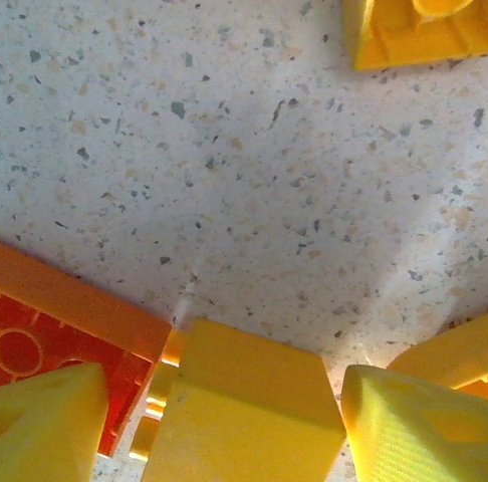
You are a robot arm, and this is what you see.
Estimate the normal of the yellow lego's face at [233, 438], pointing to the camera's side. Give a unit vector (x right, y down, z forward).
(-0.01, 0.25, -0.97)

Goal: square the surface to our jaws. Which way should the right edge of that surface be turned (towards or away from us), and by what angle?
turn it 3 degrees away from us

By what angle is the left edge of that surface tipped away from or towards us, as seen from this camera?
4 degrees away from us

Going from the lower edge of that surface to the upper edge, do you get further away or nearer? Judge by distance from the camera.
nearer

